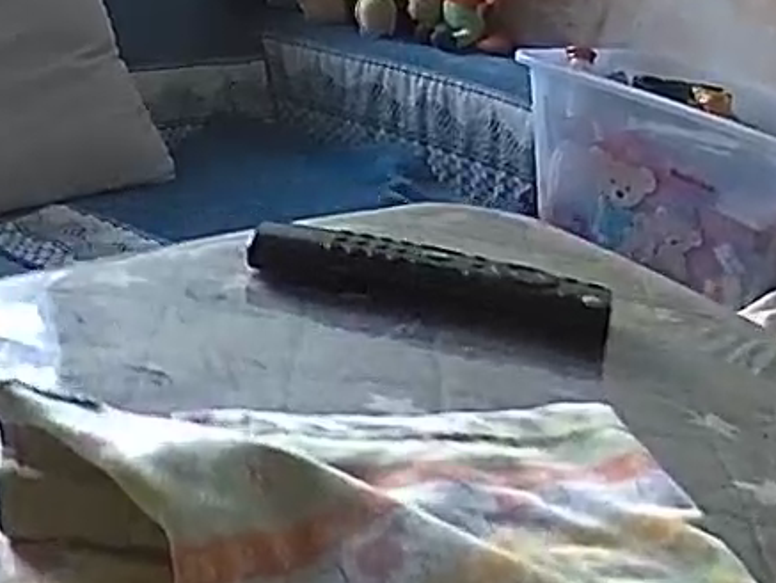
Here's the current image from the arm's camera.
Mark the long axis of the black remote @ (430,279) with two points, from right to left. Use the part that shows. (609,321) and (249,245)
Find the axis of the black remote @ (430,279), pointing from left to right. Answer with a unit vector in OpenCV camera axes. (0.98, 0.16, -0.15)
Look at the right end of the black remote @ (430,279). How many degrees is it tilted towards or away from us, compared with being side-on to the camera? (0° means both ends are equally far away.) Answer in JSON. {"direction": "towards", "degrees": 7}
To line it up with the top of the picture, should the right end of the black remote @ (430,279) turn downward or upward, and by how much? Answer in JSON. {"turn": "up", "degrees": 12}
